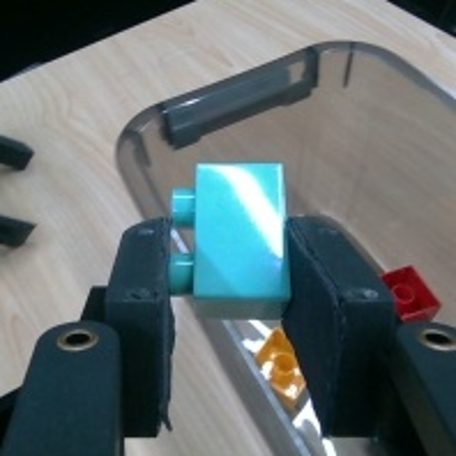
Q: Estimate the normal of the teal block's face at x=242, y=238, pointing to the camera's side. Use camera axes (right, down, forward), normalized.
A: x=0.16, y=-0.42, z=-0.89
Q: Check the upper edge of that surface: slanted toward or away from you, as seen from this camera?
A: Away.
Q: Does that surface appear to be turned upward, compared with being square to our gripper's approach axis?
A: Yes.
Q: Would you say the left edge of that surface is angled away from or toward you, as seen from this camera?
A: Toward.
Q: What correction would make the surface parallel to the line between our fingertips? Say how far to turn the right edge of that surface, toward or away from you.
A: Turn it toward me by 5 deg.
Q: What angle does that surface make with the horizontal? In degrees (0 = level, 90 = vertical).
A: 16 deg.
